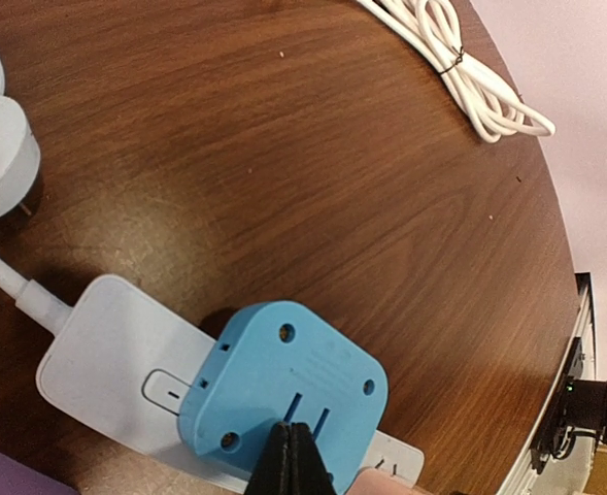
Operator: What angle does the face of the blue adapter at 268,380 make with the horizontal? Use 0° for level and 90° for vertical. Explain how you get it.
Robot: Normal (right, down, forward): [0.53, -0.18, -0.83]
Up: [0.53, -0.11, -0.84]
Result: 4°
